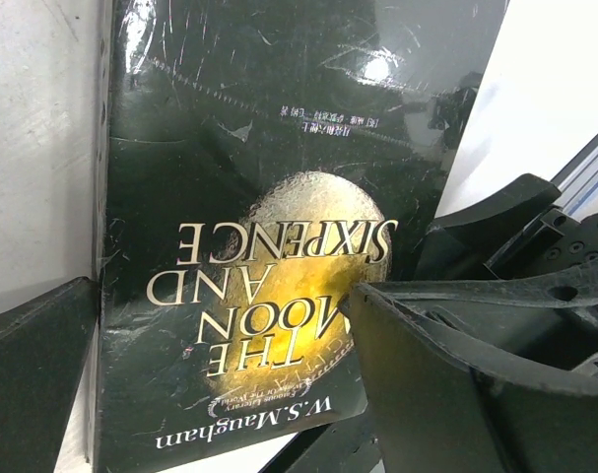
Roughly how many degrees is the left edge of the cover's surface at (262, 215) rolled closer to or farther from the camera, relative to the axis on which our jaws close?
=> 26 deg closer.
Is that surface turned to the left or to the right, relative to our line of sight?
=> Right.
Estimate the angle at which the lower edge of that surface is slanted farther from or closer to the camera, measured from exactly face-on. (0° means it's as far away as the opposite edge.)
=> 23 deg farther.
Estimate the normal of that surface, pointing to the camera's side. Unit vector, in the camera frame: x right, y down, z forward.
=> (0.54, 0.38, -0.75)
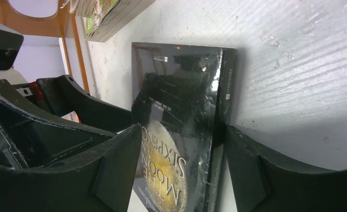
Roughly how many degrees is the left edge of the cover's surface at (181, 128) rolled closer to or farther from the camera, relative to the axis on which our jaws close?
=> 51 deg farther.
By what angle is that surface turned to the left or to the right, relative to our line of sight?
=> 53 deg left.
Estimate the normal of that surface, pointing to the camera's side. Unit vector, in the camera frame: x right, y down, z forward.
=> (-0.81, 0.10, -0.58)
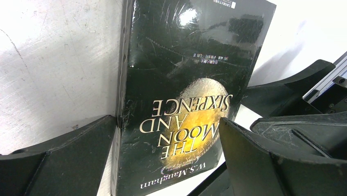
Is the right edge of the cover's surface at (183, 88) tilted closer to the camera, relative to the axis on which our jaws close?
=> No.
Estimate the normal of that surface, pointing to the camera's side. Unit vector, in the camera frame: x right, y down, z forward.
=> (0.52, 0.40, -0.75)
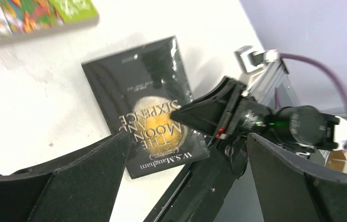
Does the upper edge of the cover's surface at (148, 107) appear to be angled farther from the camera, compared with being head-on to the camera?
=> No.
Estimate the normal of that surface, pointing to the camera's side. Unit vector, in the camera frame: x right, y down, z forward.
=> (0.06, 0.22, -0.97)
